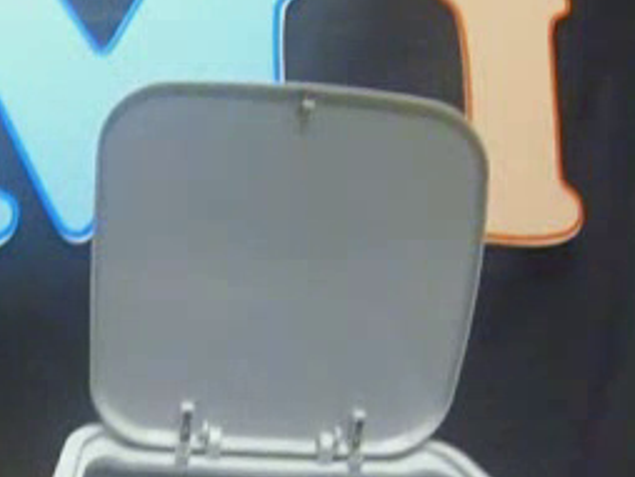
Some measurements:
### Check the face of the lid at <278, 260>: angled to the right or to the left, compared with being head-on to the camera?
Right.

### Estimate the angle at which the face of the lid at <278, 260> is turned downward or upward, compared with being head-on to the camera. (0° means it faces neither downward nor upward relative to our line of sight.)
16° down.

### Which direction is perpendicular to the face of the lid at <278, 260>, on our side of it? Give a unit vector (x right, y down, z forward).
[0.26, 0.24, -0.94]

